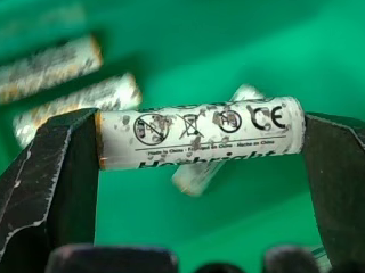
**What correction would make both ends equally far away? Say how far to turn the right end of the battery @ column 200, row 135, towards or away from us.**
Turn it towards us by 8°

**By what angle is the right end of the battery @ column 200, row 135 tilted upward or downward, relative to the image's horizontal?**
Up by 6°

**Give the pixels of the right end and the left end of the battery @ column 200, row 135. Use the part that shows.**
column 305, row 124 and column 97, row 146

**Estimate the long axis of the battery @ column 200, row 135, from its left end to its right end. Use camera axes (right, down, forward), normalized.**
[0.99, -0.10, 0.09]

